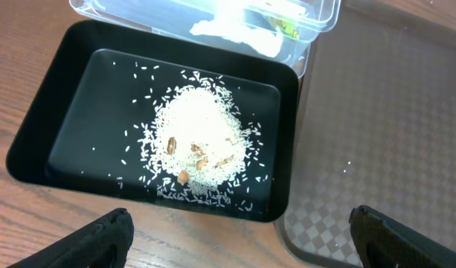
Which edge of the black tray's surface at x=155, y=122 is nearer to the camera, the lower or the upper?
lower

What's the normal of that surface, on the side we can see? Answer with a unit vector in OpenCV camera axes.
[0.10, -0.29, -0.95]

